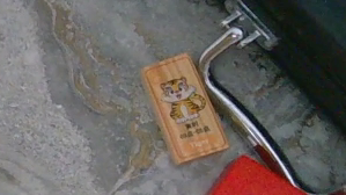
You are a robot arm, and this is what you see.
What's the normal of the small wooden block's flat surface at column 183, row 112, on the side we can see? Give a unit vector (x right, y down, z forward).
[0.10, -0.26, -0.96]
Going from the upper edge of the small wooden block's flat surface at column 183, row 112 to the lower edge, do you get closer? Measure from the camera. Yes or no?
yes
